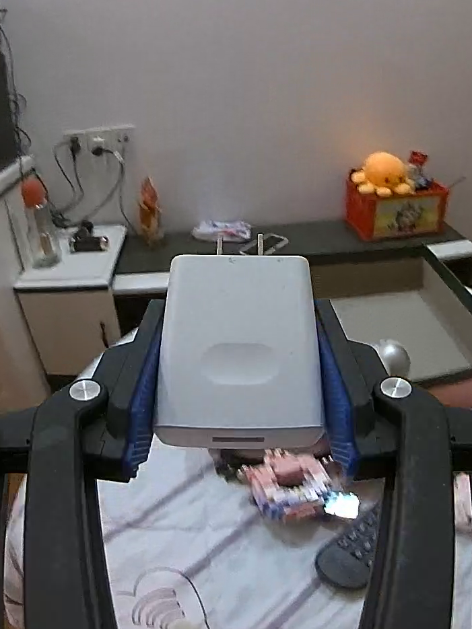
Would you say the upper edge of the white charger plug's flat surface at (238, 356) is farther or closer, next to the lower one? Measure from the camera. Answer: farther
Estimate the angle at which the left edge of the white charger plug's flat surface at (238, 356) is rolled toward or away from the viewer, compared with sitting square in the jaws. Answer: 2 degrees away
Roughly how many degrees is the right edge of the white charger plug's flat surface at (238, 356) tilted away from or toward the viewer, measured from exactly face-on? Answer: 1 degree toward
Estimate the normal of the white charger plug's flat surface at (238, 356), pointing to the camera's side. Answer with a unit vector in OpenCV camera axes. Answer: (-0.01, -0.47, -0.89)
